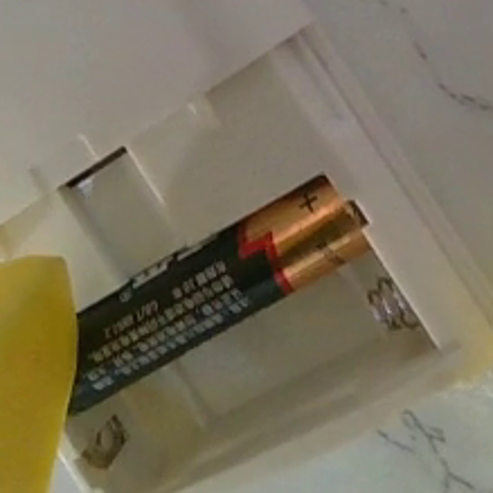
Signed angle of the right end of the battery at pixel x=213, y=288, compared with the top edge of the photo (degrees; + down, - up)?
-30
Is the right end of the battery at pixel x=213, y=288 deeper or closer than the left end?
closer
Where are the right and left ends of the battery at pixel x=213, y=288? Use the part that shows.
x=357, y=205 and x=55, y=379
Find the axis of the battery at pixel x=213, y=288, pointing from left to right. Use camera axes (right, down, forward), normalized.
[0.76, -0.42, -0.49]
